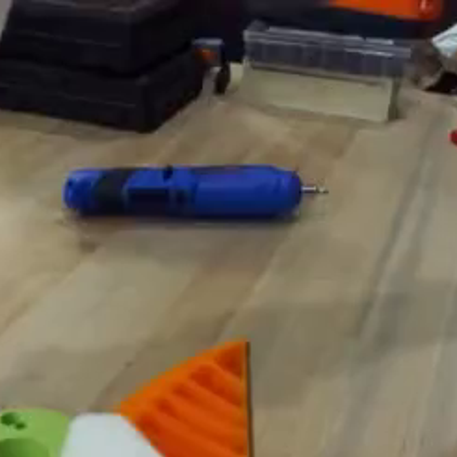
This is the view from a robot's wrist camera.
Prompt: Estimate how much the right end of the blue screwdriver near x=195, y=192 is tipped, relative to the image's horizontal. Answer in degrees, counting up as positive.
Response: 1

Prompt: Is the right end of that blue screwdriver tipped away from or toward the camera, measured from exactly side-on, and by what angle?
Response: 4 degrees toward the camera

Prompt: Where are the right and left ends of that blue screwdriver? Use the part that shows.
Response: x=324, y=190 and x=63, y=194

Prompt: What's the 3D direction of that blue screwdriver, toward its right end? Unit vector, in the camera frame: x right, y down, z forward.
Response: [1.00, -0.02, -0.03]

